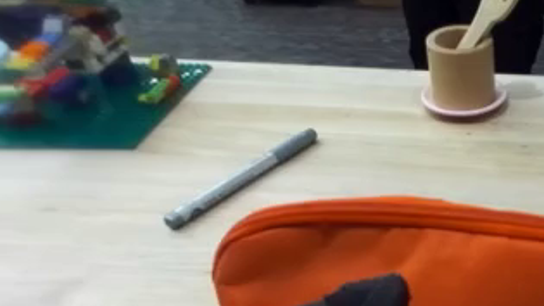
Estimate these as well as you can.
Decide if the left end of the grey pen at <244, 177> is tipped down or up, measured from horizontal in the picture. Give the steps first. Ends: left <168, 225>; right <315, 132>
Result: down
